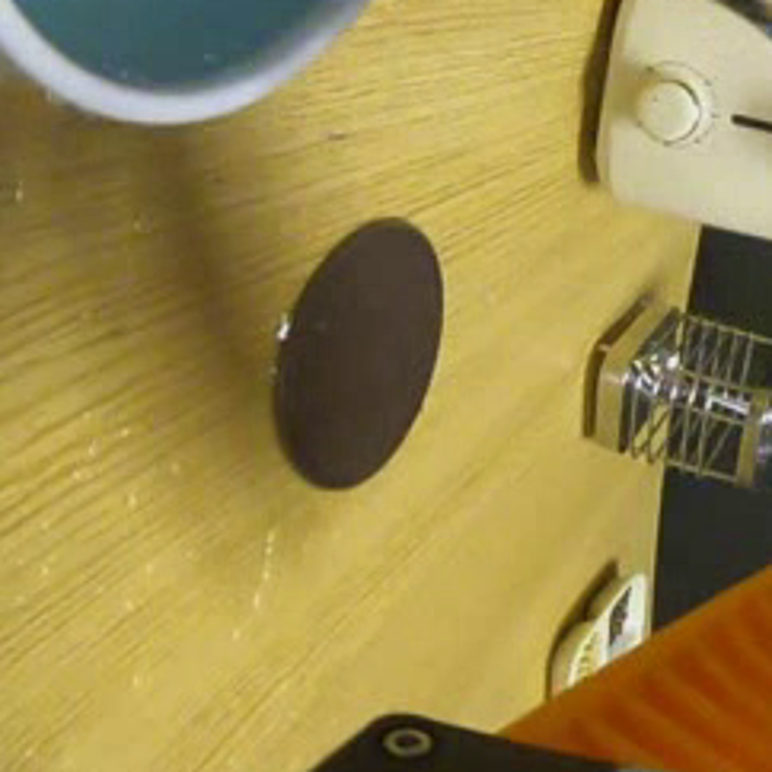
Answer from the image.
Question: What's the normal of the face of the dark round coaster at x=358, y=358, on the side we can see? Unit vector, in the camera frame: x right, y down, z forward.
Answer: x=0.83, y=0.31, z=-0.47

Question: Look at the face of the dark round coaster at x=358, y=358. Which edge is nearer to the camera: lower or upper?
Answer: upper

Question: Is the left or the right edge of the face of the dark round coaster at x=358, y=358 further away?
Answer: right

